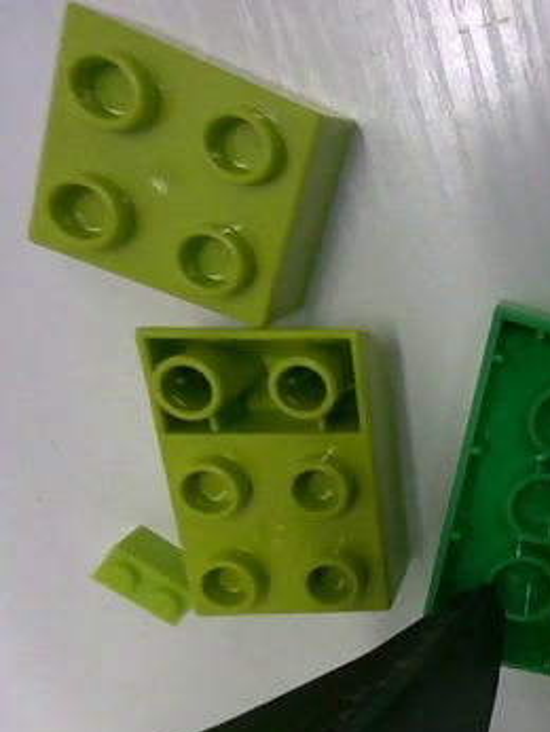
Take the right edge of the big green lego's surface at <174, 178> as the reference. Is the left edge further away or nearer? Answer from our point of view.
Further away.
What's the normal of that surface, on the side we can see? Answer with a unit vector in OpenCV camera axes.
[-0.31, 0.23, -0.92]
